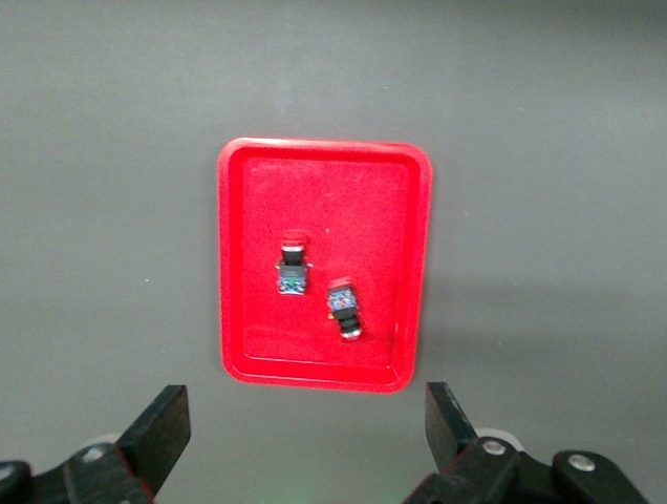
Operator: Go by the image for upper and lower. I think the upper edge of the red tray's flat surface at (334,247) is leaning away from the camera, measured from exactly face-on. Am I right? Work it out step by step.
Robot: Normal (right, down, forward): x=-0.07, y=0.21, z=-0.97
Result: no
